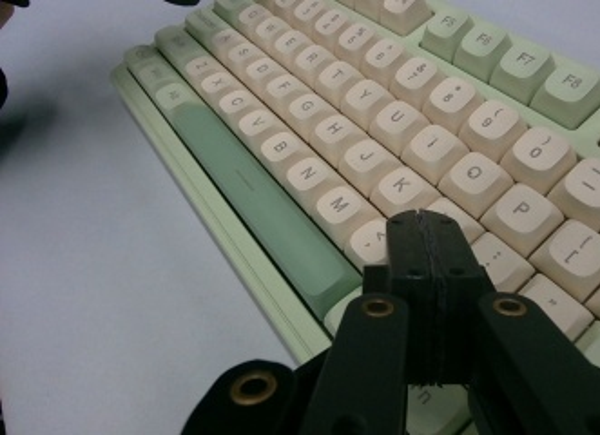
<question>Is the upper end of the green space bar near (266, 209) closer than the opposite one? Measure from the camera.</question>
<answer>no</answer>
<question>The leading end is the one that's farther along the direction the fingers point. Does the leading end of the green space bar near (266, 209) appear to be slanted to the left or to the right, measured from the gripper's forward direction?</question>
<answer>left</answer>
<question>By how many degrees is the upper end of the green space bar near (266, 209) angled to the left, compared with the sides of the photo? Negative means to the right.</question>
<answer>39</answer>
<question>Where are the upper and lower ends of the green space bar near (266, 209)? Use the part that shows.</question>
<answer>(182, 105) and (342, 302)</answer>
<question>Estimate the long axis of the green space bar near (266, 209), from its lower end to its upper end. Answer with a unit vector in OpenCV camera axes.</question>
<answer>x=-0.51, y=-0.60, z=0.61</answer>
